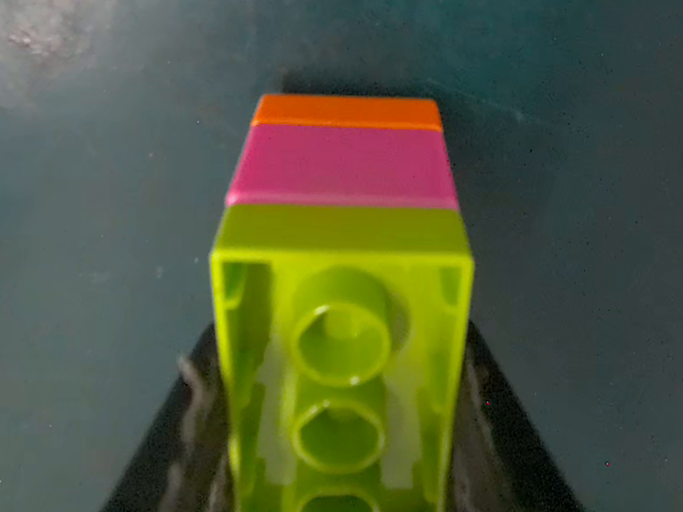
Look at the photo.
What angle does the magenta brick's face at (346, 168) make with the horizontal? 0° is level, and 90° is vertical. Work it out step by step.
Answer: Normal (right, down, forward): [0.04, -0.75, -0.66]
Up: [-0.02, 0.65, -0.76]
Result: 89°.
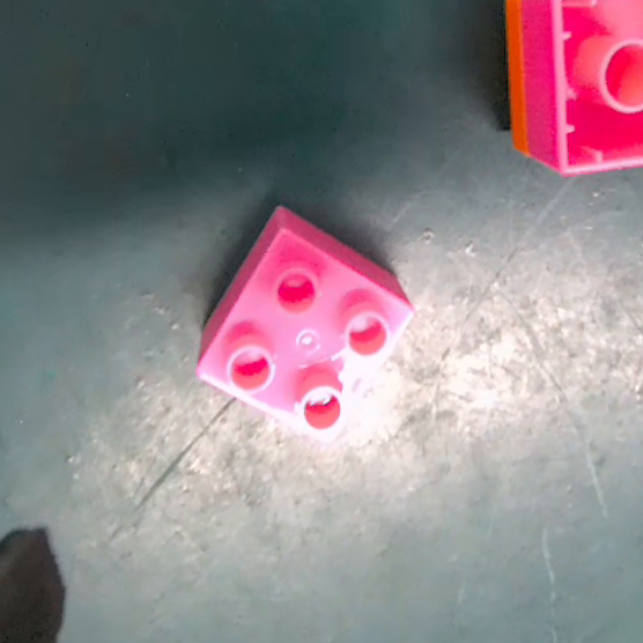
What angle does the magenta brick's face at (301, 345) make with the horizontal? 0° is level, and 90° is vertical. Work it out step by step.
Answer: Normal (right, down, forward): [0.03, 0.26, -0.96]
Up: [0.08, 0.34, -0.94]
Result: 5°.
